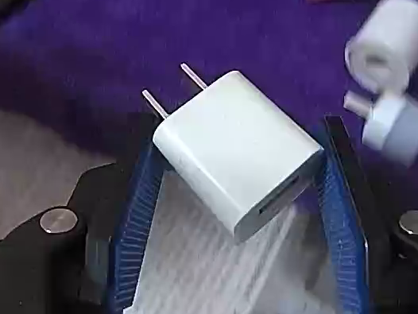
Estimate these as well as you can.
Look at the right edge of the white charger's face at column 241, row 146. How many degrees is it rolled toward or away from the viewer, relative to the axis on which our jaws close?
Toward by 3 degrees.
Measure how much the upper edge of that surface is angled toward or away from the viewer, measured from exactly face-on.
Away by 21 degrees.
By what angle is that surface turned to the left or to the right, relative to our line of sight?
Left by 3 degrees.
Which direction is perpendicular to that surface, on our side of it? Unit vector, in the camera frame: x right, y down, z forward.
x=-0.10, y=-0.34, z=-0.93
